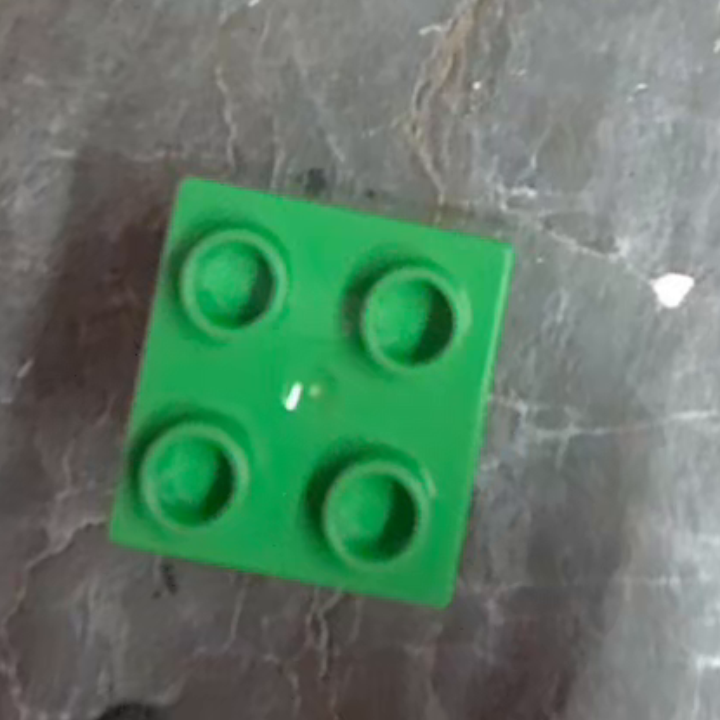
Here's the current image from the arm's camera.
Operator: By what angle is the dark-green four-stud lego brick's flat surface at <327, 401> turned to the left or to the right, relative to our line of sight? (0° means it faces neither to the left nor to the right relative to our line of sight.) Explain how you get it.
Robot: Normal (right, down, forward): [-0.12, 0.13, -0.99]
Result: 8° to the left
